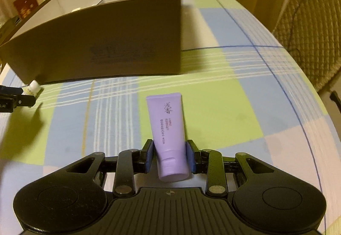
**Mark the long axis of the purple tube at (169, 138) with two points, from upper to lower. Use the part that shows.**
(164, 94) and (174, 181)

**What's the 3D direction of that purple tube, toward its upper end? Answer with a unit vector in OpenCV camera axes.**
[-0.11, -0.89, 0.44]

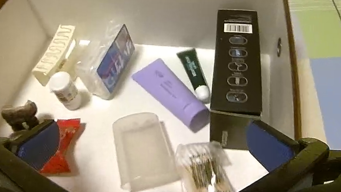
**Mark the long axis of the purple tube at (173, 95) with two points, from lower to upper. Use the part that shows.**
(204, 126) and (143, 64)

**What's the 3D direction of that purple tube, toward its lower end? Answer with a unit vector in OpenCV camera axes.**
[0.52, 0.55, -0.66]

